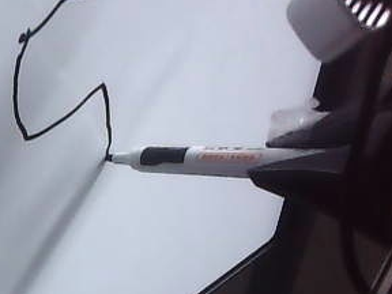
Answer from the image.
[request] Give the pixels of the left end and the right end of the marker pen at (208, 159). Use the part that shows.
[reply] (109, 161) and (318, 157)
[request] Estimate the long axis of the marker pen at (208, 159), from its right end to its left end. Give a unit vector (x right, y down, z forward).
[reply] (-0.85, 0.01, 0.53)
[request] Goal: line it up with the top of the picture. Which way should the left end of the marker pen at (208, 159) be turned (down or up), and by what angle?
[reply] Turn it 1° up.
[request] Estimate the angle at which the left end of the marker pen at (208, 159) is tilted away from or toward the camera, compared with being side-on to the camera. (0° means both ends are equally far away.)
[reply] 32° away.
